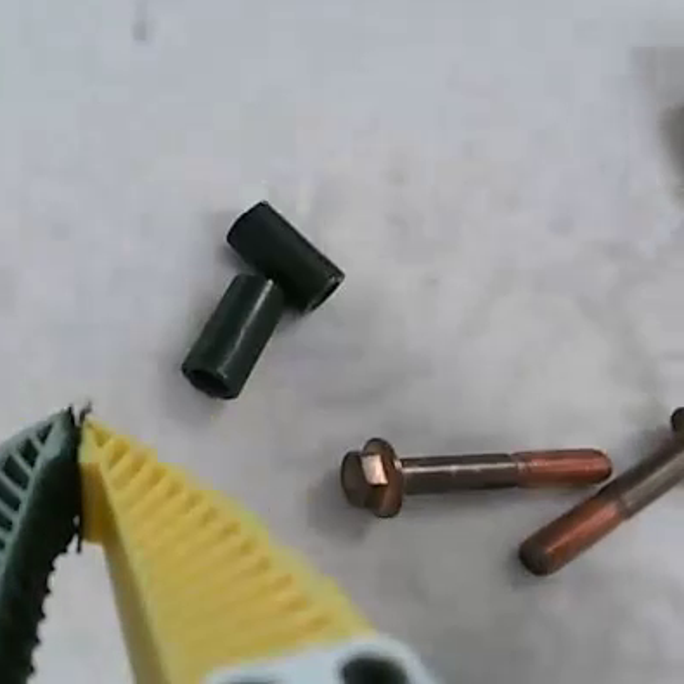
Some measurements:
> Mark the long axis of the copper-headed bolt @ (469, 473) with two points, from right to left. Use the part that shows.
(610, 464) and (341, 481)
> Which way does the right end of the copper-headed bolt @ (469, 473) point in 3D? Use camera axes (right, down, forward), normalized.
(0.91, -0.04, 0.41)
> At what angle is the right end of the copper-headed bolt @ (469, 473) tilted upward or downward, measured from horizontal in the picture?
4 degrees upward
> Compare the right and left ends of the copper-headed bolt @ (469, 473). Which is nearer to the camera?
the left end
